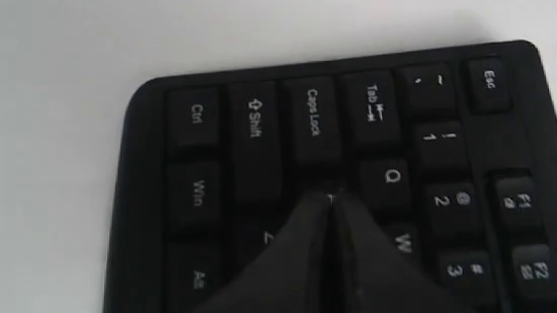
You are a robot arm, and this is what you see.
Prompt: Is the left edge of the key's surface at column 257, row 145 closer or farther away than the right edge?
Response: Farther away

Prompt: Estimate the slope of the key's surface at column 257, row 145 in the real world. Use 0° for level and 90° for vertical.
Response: 3°

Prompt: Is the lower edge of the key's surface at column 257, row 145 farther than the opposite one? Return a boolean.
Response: False

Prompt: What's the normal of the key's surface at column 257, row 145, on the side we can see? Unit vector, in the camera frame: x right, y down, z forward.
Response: [-0.13, -0.28, -0.95]

